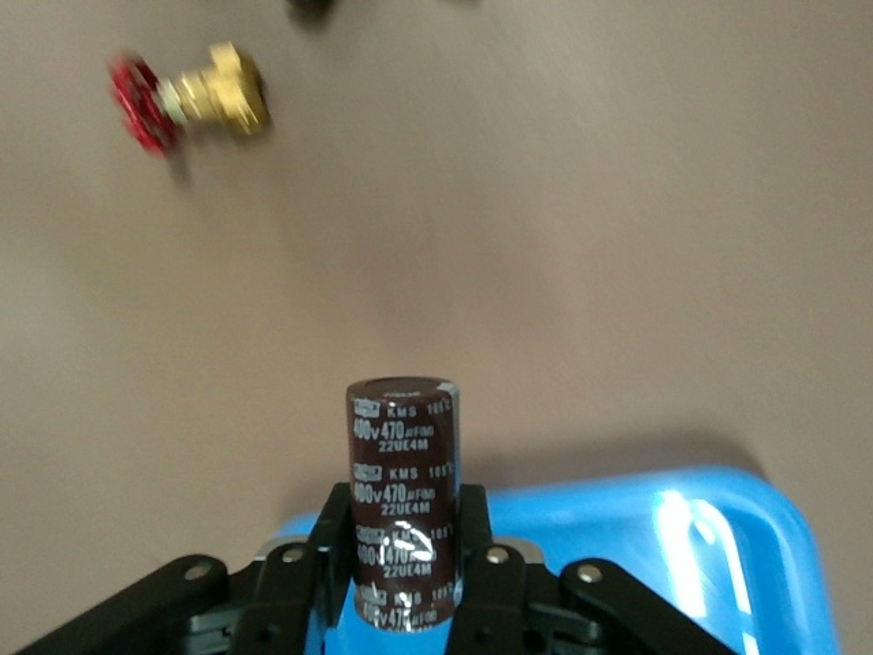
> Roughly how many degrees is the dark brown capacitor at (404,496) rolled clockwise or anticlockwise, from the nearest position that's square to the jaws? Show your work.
Ends: upper (404,377); lower (403,631)
Axis, lower to upper (right, down, forward): x=0.01, y=-1.00, z=-0.01
Fingers: x=0.01, y=-0.08, z=1.00
Result: 1° clockwise
